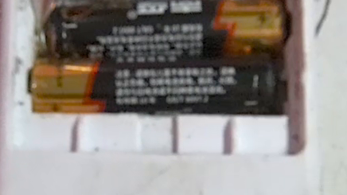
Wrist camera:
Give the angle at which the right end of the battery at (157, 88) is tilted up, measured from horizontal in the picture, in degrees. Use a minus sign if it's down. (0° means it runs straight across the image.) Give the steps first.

Ends: right (284, 86); left (29, 89)
Result: 1

